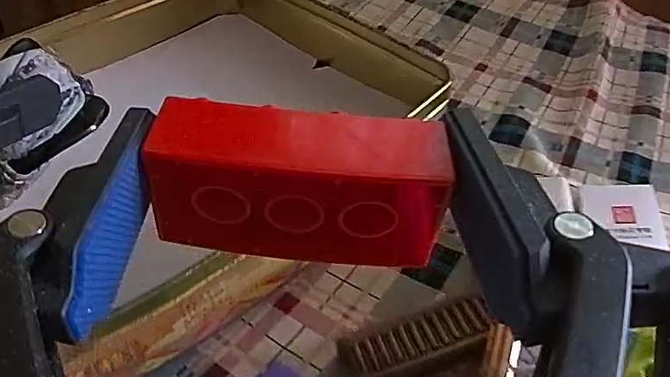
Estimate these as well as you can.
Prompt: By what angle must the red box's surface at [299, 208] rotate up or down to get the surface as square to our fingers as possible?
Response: turn it 4° up

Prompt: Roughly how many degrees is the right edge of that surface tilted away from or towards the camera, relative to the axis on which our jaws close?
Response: 7° towards the camera

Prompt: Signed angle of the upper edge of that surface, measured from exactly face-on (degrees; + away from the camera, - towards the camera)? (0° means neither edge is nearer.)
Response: -44

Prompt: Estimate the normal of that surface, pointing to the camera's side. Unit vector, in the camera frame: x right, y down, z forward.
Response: x=-0.06, y=0.66, z=-0.75

